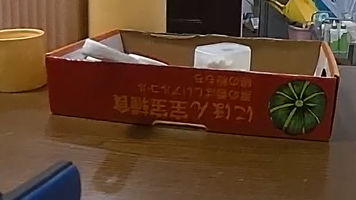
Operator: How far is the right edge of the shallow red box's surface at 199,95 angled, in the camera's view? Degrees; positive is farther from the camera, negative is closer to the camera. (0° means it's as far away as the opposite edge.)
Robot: -13
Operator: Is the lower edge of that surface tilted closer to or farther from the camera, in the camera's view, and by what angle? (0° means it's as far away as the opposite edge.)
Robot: farther from the camera by 20 degrees
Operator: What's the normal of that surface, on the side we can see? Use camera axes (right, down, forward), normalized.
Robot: x=-0.25, y=0.34, z=-0.91
